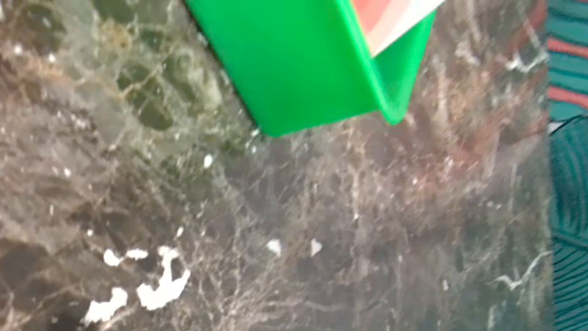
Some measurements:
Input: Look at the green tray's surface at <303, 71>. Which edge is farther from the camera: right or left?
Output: the left edge
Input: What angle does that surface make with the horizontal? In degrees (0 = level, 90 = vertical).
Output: 78 deg
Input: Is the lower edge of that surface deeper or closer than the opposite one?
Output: deeper
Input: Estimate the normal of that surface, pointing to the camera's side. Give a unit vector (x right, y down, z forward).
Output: [-0.38, 0.70, -0.61]
